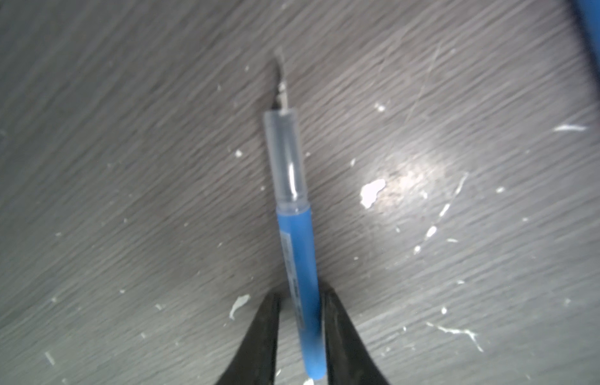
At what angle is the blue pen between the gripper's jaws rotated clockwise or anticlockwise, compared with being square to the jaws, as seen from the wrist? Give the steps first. Ends: upper (x=272, y=51); lower (x=315, y=379)
Axis, lower to upper (right, down, forward): [-0.13, -0.96, -0.25]
Fingers: [-0.01, -0.48, 0.88]
Result: 7° anticlockwise.
